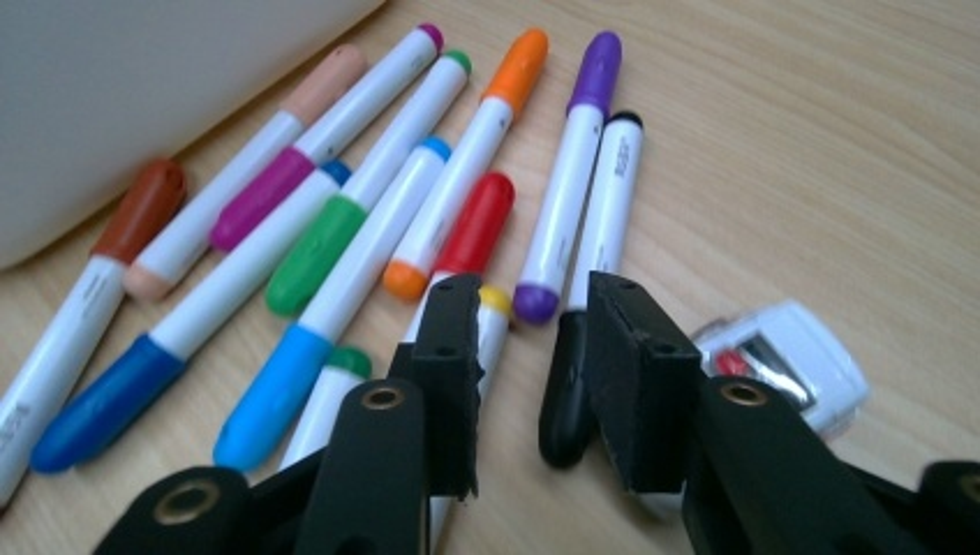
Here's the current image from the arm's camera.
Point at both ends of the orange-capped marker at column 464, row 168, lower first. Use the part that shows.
column 393, row 294 and column 542, row 31
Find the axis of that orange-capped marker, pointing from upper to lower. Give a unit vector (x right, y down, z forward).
[-0.40, 0.83, -0.38]
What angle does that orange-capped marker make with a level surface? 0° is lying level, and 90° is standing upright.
1°
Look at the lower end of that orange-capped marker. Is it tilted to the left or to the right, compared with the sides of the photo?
left
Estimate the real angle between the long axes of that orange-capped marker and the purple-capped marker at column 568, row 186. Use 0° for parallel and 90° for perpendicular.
8°
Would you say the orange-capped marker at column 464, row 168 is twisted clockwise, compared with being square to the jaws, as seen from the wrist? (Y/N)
Y
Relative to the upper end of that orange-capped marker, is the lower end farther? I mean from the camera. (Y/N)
N
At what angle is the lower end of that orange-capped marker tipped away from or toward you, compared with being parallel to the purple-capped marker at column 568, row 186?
3° away
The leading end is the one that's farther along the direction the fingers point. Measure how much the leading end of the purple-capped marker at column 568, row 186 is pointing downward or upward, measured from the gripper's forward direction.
47° up
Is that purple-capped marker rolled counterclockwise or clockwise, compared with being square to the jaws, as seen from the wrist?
CW
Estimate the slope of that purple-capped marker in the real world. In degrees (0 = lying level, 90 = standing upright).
0°
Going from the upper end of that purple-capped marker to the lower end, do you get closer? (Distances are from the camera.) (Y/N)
Y
